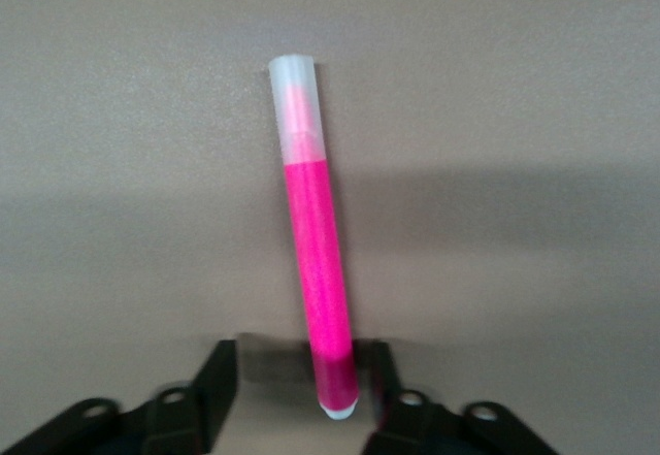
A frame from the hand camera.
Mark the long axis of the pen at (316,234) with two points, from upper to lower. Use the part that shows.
(287,55) and (345,418)
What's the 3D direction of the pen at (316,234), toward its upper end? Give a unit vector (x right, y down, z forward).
[-0.15, -0.98, -0.14]
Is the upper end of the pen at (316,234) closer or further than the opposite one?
closer
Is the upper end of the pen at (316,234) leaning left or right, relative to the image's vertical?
left
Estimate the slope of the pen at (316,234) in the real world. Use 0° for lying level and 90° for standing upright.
2°
